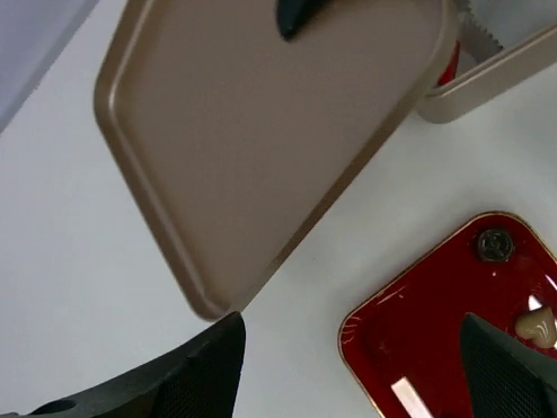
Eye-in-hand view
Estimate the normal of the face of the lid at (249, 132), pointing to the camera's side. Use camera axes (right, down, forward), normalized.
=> [-0.74, -0.07, -0.67]
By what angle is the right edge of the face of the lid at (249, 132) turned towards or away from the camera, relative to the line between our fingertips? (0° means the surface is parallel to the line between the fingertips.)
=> towards by 38 deg
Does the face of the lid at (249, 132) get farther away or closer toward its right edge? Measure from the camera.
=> closer
